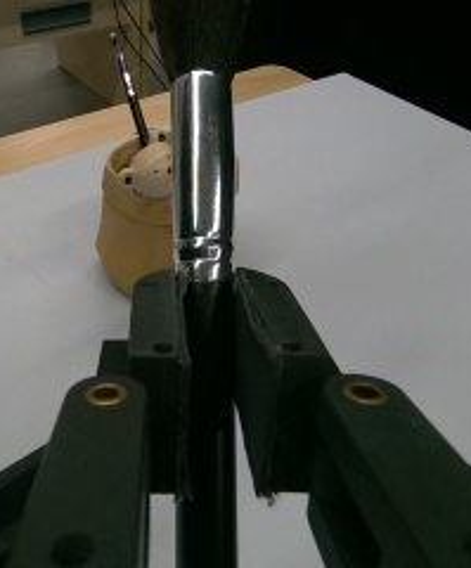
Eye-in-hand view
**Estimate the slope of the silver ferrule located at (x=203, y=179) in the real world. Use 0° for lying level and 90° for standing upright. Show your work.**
Ends: upper (x=200, y=71); lower (x=205, y=280)
Axis, lower to upper (right, down, forward): [-0.03, -0.99, 0.12]
Up: [0.14, -0.72, -0.68]
Result: 39 degrees.

